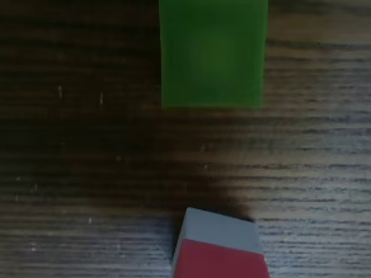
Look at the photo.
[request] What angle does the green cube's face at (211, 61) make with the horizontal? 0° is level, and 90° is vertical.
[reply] 0 deg
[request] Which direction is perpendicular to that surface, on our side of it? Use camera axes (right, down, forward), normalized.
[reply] (-0.01, 0.20, -0.98)
